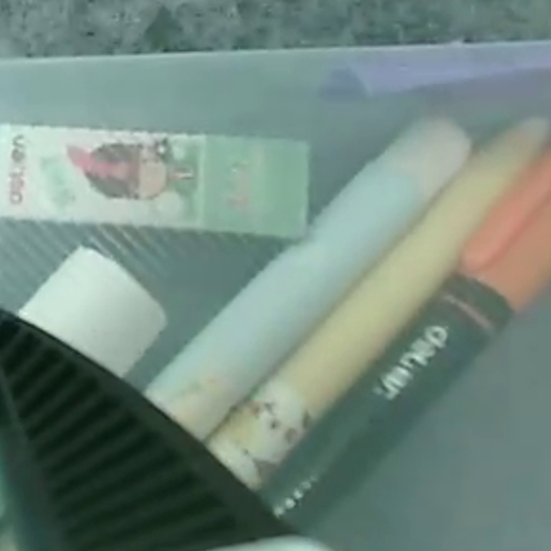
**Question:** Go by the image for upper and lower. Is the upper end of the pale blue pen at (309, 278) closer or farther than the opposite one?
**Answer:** farther

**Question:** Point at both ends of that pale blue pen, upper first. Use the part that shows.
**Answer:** (455, 125) and (172, 421)

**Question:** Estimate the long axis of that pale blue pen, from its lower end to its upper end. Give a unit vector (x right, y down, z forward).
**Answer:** (0.65, -0.69, 0.32)

